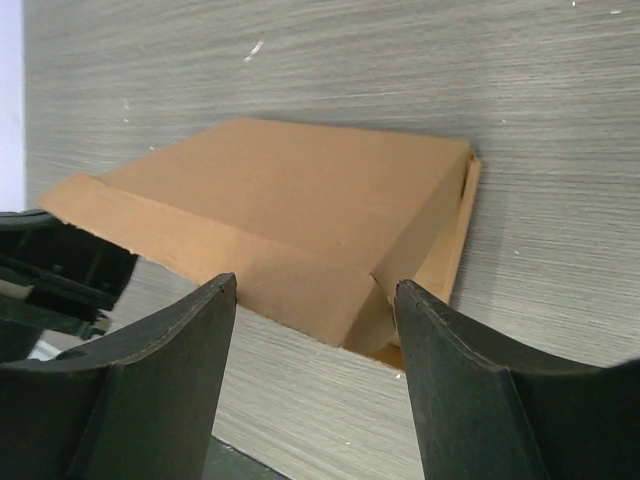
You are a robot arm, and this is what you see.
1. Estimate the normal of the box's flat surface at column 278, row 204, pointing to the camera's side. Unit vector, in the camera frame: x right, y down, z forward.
[-0.08, -0.82, -0.57]
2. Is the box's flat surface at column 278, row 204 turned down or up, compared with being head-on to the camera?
up
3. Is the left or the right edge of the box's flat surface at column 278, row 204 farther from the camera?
left
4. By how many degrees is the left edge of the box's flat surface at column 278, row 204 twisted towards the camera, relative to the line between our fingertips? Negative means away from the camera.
-5
